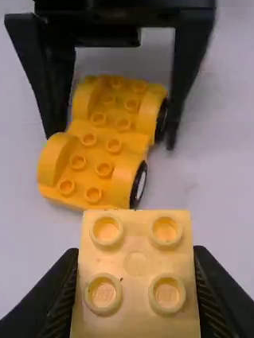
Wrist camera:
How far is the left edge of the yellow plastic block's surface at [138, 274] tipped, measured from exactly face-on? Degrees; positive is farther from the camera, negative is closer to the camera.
1

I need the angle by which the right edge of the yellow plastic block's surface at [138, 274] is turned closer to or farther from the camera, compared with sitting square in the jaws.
0°

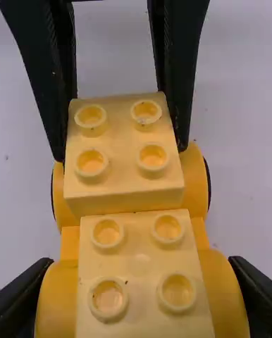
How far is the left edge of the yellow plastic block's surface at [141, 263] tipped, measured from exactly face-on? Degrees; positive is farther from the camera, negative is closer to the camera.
-2

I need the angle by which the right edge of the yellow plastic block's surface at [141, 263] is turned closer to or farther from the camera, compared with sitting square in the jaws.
Farther by 3°

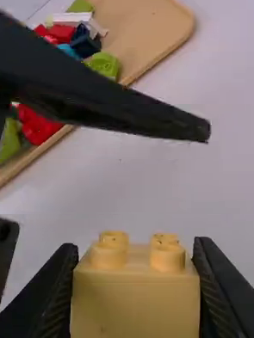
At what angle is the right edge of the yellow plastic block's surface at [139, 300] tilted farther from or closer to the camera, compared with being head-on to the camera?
Farther by 2°

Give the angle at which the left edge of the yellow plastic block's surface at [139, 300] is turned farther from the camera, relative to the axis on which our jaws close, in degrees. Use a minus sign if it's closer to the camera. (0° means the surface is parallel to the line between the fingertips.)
-2

